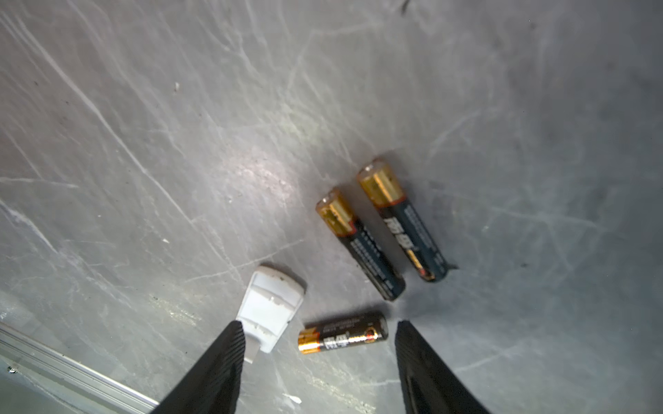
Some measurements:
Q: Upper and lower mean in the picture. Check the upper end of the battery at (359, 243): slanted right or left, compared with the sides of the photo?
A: left
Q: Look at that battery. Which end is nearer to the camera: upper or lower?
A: the upper end
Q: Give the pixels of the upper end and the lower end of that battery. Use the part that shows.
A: (324, 195) and (397, 296)
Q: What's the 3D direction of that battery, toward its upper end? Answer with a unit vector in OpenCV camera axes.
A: [-0.59, -0.76, -0.28]
